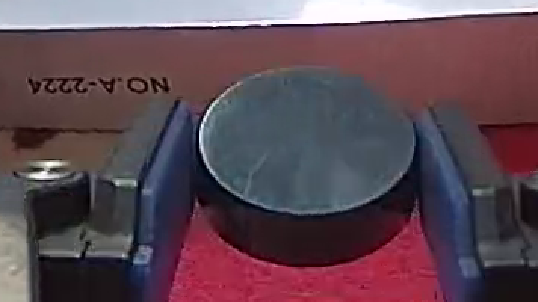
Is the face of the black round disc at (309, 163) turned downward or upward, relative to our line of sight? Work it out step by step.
Normal (right, down, forward): (-0.07, -0.72, -0.69)
Result: Up
